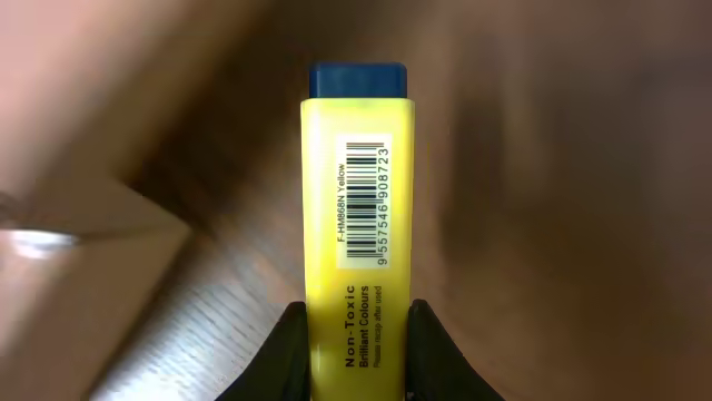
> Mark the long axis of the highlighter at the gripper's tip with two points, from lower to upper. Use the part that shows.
<359, 400> and <353, 62>
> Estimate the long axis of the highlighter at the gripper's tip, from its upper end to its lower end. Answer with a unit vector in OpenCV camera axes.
x=0.02, y=0.99, z=0.13
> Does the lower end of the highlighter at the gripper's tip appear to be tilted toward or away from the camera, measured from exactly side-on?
Away
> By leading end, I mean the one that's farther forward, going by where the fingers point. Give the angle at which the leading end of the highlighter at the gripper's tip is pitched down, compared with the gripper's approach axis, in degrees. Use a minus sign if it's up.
-73
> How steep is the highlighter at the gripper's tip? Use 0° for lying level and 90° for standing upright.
8 deg
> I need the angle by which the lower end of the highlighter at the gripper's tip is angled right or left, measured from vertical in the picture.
1 deg right
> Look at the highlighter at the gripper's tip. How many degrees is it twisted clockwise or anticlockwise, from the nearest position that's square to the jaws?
1 deg anticlockwise
